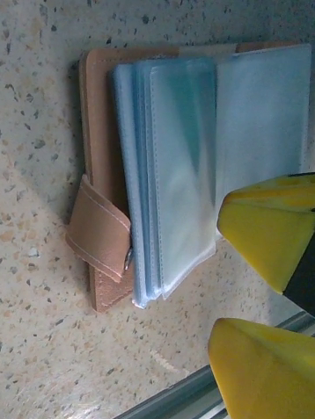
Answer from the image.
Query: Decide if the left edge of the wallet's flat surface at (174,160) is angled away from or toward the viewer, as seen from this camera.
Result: toward
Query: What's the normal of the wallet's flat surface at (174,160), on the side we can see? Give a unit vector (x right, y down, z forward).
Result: (0.84, 0.13, -0.52)
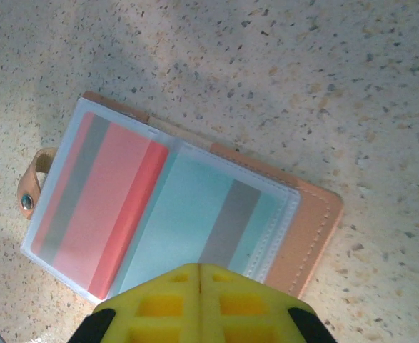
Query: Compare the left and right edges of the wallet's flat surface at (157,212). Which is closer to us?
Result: right
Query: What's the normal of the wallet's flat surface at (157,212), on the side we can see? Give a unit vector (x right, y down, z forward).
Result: (-0.43, -0.14, -0.89)
